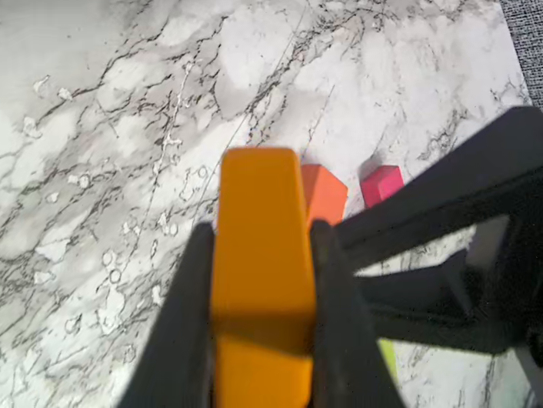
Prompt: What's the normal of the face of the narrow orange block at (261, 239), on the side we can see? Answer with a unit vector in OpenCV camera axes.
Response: [0.09, -0.64, -0.77]

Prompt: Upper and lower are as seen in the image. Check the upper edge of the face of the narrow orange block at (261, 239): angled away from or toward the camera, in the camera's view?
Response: Away

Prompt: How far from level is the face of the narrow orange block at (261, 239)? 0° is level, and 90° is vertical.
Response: 55 deg

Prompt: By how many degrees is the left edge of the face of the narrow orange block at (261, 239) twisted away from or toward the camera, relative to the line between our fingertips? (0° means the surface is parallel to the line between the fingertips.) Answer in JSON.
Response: {"direction": "toward", "degrees": 4}

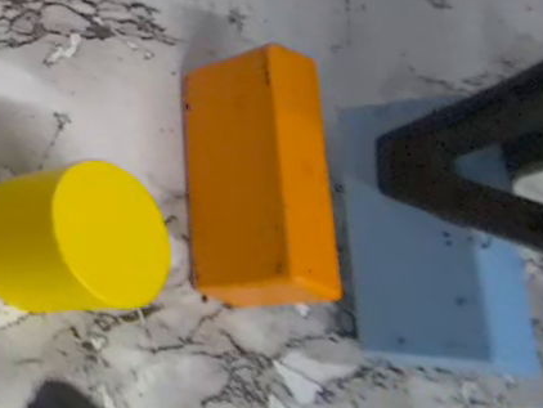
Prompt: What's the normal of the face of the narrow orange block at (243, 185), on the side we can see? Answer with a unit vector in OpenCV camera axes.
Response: [-0.67, -0.22, -0.71]

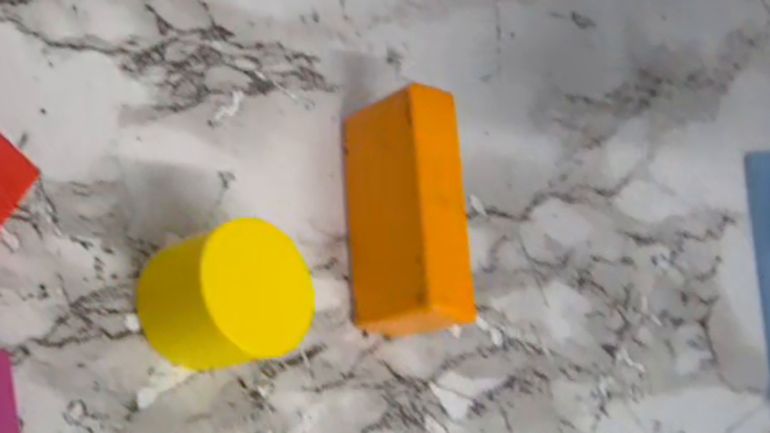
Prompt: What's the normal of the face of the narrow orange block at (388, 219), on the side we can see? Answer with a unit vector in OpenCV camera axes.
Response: [-0.76, -0.17, -0.63]

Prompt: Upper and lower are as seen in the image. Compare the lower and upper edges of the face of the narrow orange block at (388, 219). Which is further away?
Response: Upper

